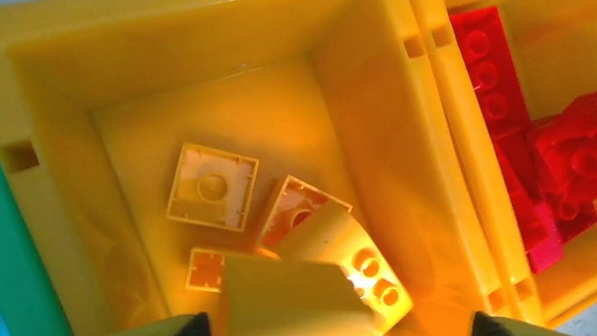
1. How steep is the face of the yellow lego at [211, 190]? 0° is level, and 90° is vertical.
6 deg
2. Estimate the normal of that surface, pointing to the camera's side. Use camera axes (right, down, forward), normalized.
[0.14, -0.01, -0.99]
